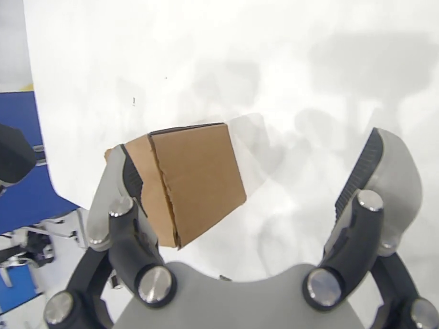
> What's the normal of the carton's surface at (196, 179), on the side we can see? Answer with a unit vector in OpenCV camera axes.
[0.71, -0.03, -0.70]
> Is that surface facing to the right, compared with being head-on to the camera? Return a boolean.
true
